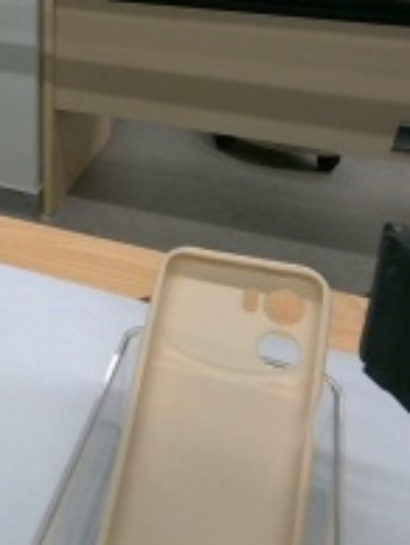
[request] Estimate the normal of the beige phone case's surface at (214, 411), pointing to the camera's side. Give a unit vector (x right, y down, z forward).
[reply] x=0.08, y=-0.37, z=-0.92
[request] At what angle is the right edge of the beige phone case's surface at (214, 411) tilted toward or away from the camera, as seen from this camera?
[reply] Away from the camera by 6 deg
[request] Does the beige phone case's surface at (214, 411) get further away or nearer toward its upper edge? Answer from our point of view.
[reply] Further away
